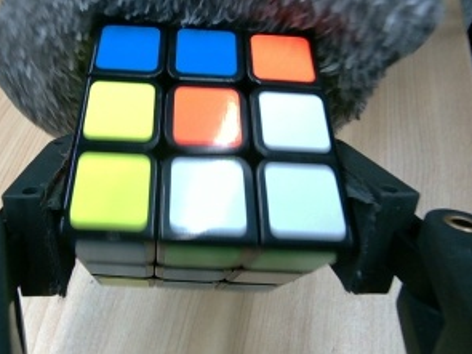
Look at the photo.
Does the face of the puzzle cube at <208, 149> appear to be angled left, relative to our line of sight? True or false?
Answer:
False.
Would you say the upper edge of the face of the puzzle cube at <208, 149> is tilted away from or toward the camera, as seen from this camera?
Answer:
Away.
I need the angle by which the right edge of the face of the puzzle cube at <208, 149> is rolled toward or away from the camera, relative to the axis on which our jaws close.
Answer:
Away by 2°.
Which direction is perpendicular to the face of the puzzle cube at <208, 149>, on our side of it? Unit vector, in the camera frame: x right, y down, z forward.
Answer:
[0.21, -0.38, -0.90]
